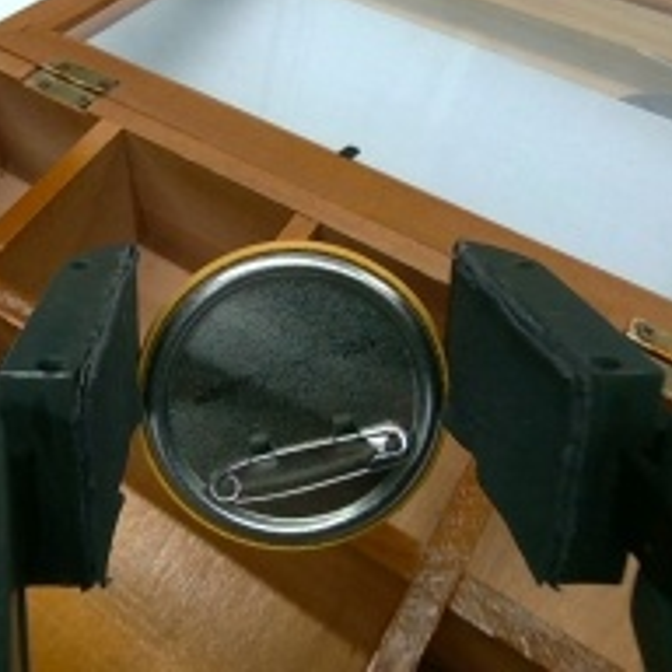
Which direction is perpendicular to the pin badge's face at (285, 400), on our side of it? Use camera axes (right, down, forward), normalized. (0.09, 0.03, -1.00)
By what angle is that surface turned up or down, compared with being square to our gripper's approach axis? Up by 21 deg
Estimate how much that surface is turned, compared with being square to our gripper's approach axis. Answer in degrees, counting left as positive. 4
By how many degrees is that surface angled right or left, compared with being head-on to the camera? Right by 1 deg
